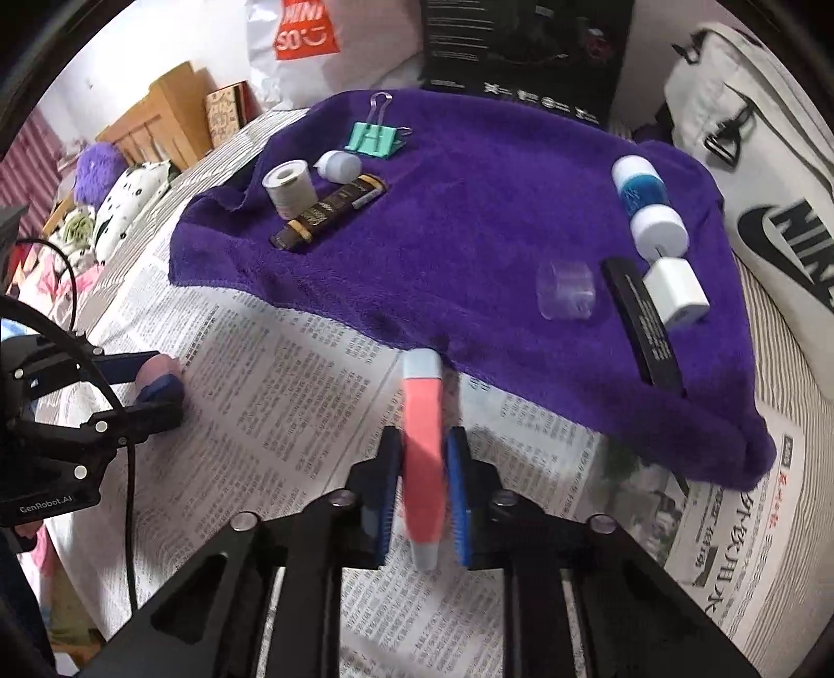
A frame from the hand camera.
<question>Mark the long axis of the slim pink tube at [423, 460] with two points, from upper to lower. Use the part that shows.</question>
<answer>[422, 349] and [424, 570]</answer>
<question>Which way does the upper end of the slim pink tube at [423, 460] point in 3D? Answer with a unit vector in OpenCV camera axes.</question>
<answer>[0.00, -0.89, 0.45]</answer>
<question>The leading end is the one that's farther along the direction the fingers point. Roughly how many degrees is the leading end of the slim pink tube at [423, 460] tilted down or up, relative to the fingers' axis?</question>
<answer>up by 51 degrees</answer>
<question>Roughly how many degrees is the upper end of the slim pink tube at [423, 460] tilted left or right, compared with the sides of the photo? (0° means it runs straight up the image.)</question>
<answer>left by 1 degree</answer>
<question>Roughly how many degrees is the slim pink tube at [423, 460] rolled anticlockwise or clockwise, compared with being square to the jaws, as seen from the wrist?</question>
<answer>anticlockwise by 1 degree</answer>
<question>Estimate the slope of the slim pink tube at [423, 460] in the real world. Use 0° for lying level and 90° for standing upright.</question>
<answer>1 degree</answer>
